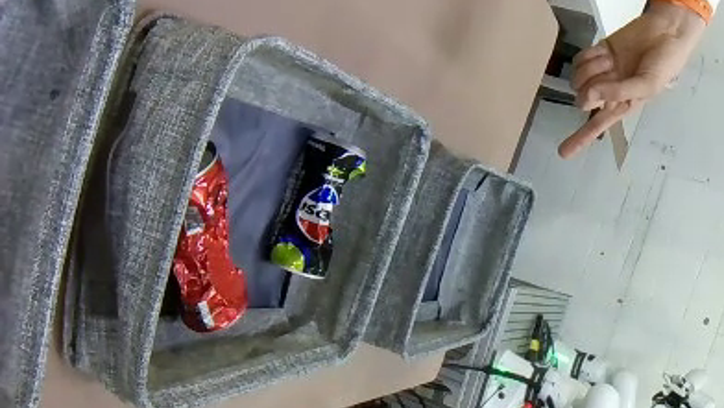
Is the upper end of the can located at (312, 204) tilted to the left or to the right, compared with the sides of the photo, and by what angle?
19 degrees to the right
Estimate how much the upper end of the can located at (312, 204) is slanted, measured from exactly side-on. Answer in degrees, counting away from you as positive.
4
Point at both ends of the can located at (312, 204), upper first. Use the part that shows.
(337, 138) and (290, 272)
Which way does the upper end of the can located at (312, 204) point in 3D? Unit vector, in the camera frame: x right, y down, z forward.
[0.33, -0.94, 0.09]
